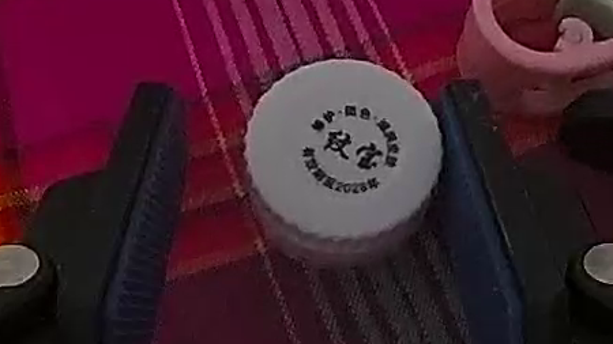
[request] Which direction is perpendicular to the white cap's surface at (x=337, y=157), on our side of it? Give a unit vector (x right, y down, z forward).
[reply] [0.03, -0.32, -0.95]
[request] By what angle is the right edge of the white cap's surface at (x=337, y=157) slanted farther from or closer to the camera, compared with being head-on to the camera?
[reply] 4° farther
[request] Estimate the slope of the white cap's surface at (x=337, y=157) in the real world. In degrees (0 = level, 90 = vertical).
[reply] 2°
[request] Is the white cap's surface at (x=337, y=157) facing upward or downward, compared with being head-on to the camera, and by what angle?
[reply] 20° up
